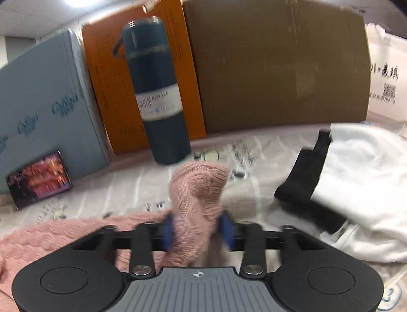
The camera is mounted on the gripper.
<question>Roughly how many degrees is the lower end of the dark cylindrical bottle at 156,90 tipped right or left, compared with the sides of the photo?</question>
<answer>13° right</answer>
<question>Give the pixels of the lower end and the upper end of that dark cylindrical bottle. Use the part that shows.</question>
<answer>174,162 and 140,19</answer>
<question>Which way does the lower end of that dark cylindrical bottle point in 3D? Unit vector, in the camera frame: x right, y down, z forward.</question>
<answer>[0.16, 0.87, 0.47]</answer>
